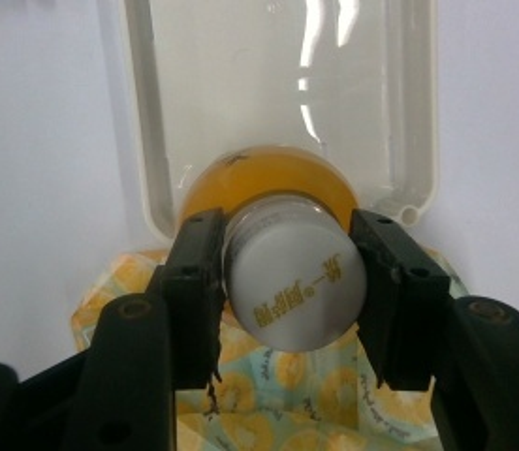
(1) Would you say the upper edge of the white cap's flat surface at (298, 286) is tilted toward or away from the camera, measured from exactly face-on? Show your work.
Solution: Normal (right, down, forward): x=0.08, y=0.13, z=-0.99
Result: toward
